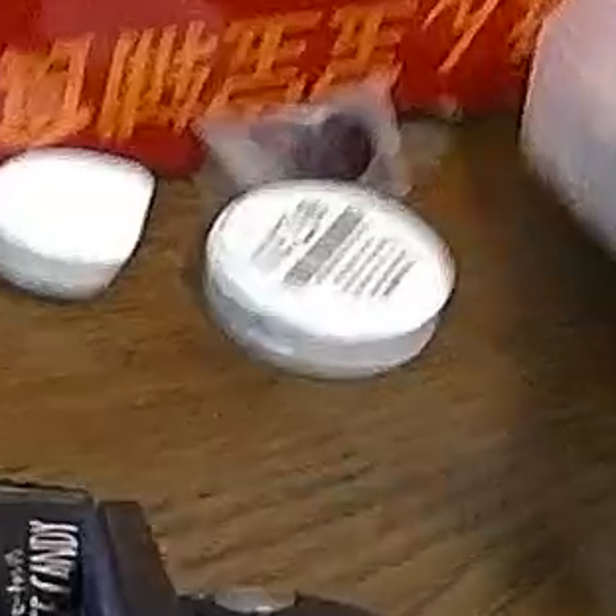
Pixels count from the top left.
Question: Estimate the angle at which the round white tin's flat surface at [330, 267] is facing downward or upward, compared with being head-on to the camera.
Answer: 51 deg upward

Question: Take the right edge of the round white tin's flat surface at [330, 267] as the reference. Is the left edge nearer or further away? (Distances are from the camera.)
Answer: nearer

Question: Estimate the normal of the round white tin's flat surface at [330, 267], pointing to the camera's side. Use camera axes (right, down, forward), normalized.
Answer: [0.19, -0.75, -0.64]

